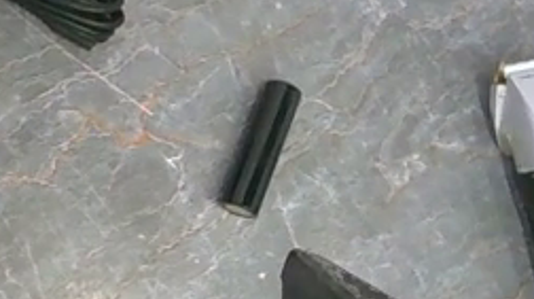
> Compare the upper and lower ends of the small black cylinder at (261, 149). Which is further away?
The upper end.
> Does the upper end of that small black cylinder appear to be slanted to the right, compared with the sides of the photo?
Yes.
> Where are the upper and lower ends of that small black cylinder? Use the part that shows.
(284, 82) and (237, 215)
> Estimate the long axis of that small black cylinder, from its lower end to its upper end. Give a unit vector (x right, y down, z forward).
x=0.30, y=-0.90, z=0.31
